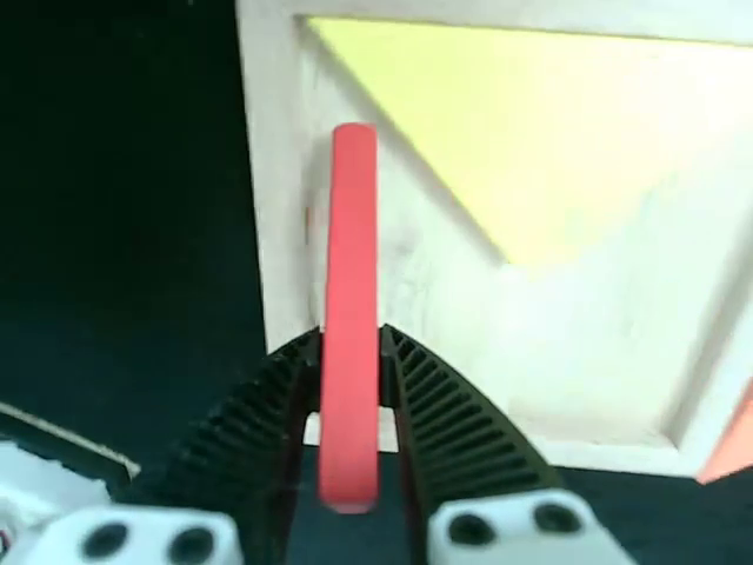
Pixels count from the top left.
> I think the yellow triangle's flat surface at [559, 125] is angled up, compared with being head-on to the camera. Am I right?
No.
